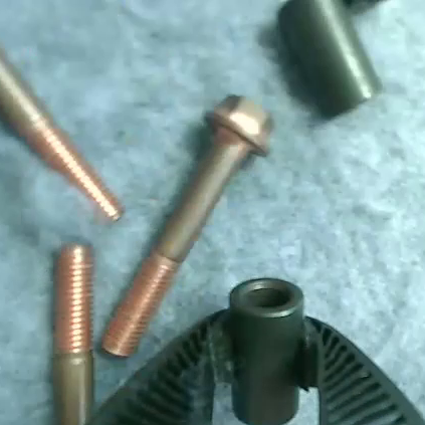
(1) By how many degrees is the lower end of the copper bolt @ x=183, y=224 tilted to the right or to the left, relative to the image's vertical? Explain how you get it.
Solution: Ends: lower x=111, y=354; upper x=252, y=100
Result: Left by 29 degrees.
